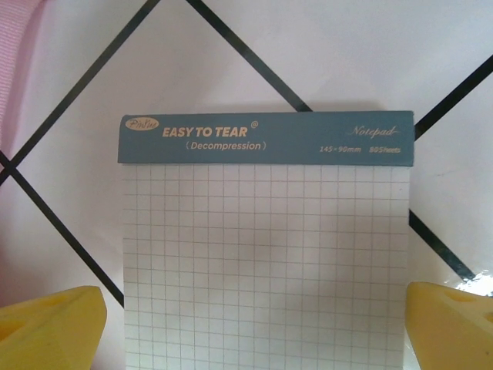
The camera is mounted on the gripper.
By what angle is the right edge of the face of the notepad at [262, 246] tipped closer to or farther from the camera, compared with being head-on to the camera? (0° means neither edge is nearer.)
closer by 5°

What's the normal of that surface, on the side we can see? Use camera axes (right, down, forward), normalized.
[-0.14, 0.05, -0.99]

